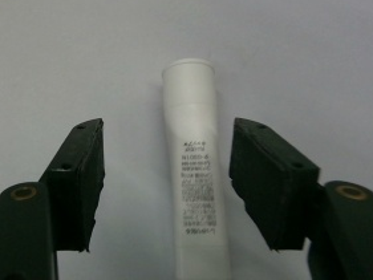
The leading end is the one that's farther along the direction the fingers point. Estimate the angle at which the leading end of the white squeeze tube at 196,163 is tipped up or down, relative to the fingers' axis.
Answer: 53 deg up.
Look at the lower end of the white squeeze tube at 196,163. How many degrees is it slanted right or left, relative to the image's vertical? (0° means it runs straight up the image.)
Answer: 5 deg right.
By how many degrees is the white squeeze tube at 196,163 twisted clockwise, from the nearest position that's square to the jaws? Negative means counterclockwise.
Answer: -2
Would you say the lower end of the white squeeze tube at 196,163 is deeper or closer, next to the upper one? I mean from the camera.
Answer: Closer.
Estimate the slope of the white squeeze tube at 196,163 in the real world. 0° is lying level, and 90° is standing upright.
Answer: 0 deg.
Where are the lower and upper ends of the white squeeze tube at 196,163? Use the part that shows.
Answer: 206,279 and 187,59
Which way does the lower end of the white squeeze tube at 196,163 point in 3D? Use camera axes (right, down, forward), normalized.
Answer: (0.07, 0.96, -0.26)
